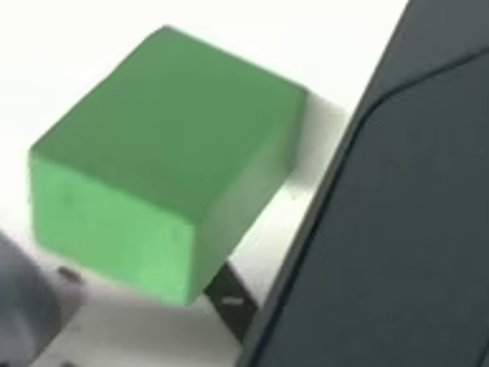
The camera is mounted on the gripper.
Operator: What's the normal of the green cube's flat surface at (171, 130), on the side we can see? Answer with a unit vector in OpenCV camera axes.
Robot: (0.05, -0.50, -0.86)
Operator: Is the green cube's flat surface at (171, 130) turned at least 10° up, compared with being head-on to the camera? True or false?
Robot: true
